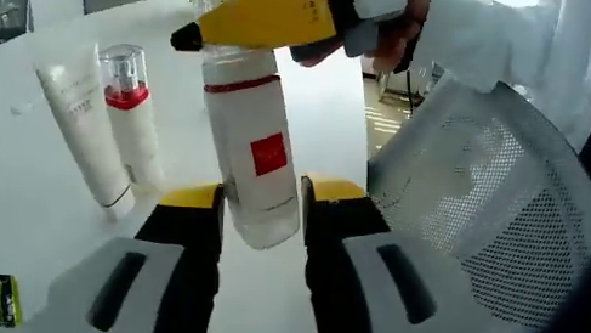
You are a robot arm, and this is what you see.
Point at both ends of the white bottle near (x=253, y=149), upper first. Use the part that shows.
(x=232, y=50) and (x=275, y=246)
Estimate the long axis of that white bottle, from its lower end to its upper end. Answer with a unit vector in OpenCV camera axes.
(-0.15, -0.88, -0.46)
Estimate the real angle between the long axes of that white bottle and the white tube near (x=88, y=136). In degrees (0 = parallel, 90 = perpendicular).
22°
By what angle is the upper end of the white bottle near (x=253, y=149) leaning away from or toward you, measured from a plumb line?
Away from me by 19°
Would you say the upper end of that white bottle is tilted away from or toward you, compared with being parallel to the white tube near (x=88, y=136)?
Away from me
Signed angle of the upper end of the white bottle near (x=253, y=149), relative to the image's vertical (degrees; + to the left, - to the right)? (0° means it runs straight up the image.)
12
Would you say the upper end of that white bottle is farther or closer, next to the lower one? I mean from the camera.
Closer
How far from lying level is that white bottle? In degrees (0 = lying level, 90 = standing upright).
65°
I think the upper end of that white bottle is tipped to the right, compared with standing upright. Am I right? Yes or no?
No
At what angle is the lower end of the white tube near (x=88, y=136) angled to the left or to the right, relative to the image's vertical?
To the right by 20°
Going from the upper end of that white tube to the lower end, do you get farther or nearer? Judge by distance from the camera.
Farther
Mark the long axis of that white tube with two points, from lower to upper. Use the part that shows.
(x=124, y=215) and (x=65, y=52)
